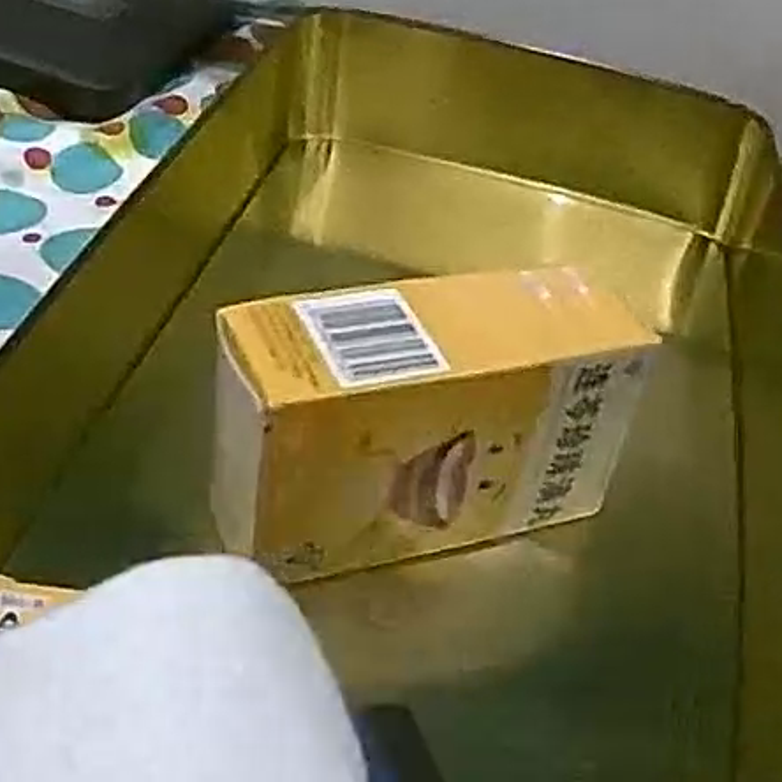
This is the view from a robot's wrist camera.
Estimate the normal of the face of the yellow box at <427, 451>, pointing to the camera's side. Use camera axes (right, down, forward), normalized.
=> [0.39, 0.61, -0.69]
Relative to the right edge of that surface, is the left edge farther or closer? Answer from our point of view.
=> Closer.
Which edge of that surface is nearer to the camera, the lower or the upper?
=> Upper.
